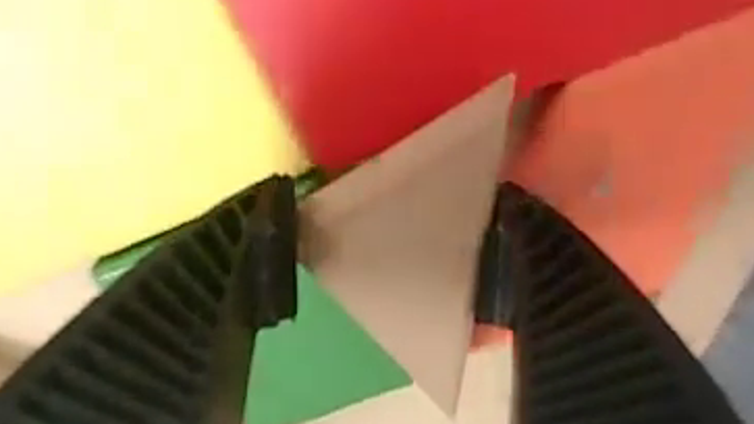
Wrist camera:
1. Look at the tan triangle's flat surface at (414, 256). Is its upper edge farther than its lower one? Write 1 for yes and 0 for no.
0
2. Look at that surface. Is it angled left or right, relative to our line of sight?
Left.
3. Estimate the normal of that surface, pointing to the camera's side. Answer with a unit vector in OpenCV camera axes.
x=-0.26, y=0.40, z=-0.88
